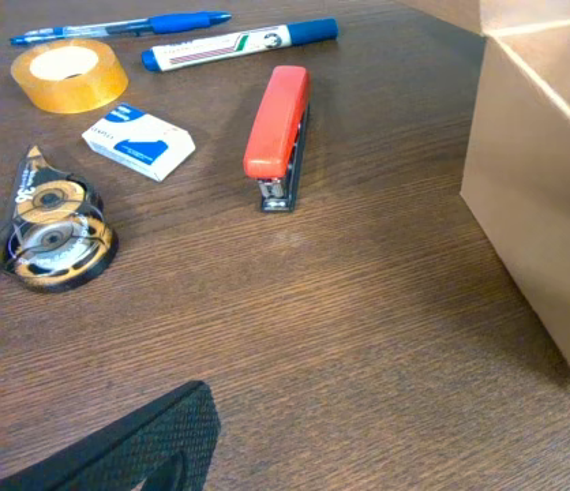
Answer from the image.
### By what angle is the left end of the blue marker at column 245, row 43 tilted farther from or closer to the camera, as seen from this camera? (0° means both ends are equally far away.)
Closer by 6 degrees.

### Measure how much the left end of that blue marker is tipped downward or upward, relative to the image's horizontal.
Down by 10 degrees.

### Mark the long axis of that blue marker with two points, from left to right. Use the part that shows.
column 143, row 62 and column 337, row 26

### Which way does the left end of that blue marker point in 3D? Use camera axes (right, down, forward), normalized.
(-0.94, 0.34, -0.04)

